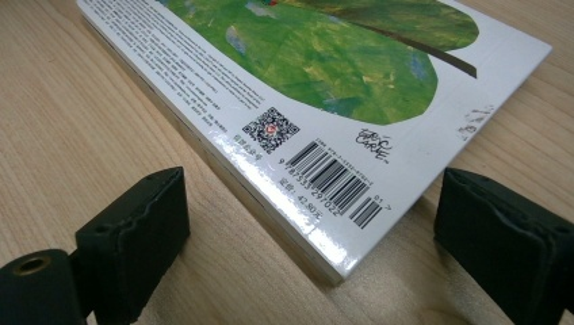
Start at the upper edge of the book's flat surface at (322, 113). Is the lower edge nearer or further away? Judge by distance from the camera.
Nearer.

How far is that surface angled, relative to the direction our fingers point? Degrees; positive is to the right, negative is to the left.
-3

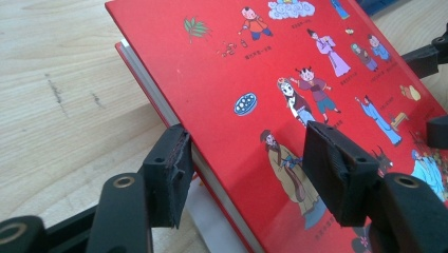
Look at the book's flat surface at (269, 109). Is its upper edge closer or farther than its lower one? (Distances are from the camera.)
Farther.

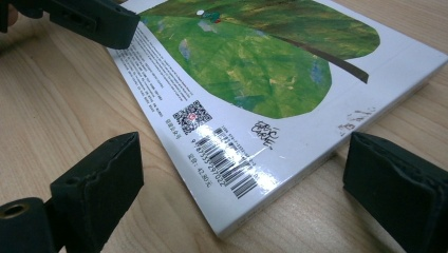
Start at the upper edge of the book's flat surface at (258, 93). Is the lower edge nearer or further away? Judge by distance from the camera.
Nearer.

